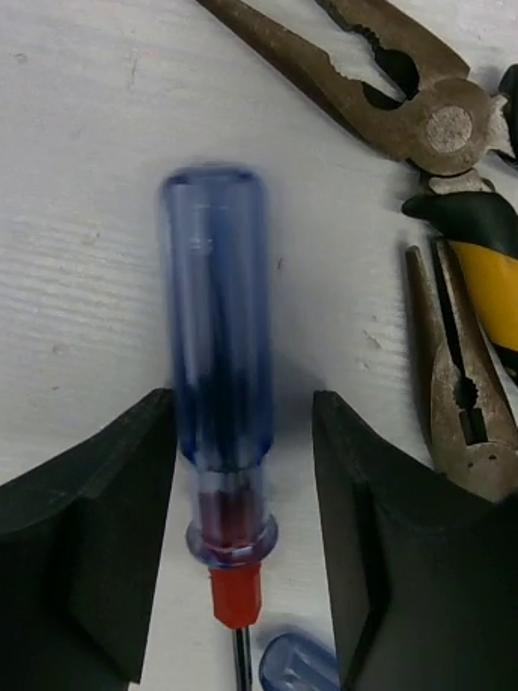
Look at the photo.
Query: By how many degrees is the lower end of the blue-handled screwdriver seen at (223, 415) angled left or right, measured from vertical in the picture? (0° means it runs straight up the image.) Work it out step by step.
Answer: Ends: lower (241, 690); upper (207, 166)
Result: Right by 4°
